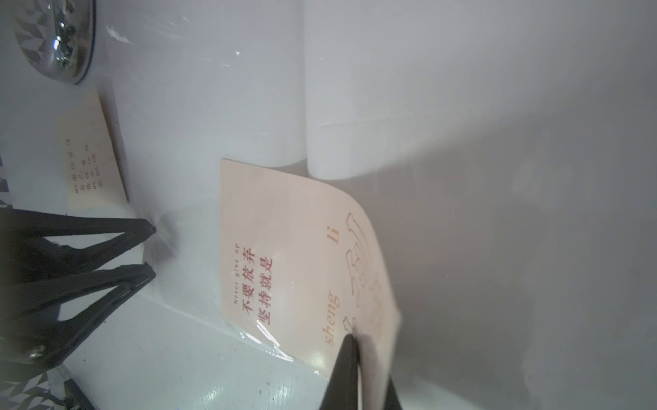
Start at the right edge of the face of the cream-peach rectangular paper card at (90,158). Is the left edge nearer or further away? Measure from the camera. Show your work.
Normal (right, down, forward): x=-0.49, y=0.10, z=-0.87
Result: Further away.
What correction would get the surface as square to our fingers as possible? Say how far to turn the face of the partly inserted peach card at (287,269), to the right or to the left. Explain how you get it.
Normal (right, down, forward): x=-0.48, y=0.13, z=-0.87
Fingers: x=0.04, y=-0.43, z=0.90
Result: Turn it 28° right.
